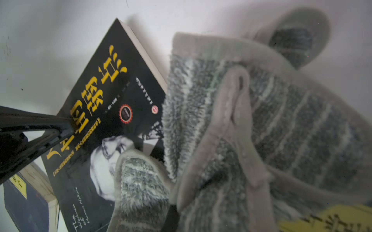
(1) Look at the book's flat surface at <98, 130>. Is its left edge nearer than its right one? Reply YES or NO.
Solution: NO
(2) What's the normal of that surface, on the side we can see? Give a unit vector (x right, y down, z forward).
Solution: [-0.37, 0.06, -0.93]
